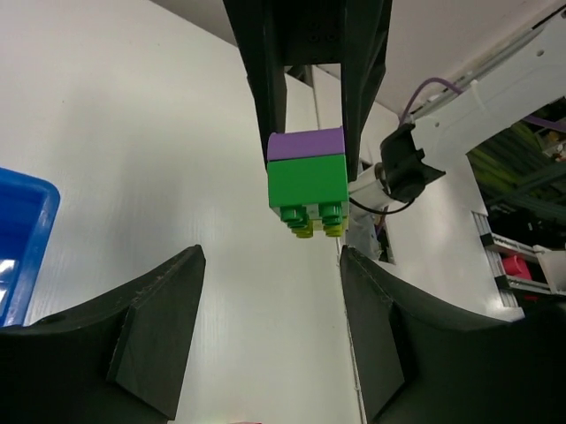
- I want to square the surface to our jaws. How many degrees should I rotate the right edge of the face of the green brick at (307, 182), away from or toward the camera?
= Turn it away from the camera by 10 deg
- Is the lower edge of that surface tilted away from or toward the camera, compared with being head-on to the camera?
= Toward the camera
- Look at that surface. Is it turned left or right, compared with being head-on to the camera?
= Left
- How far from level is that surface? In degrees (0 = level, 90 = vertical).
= 46 deg
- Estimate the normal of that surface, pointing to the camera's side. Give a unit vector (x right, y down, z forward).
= (-0.19, -0.48, -0.86)
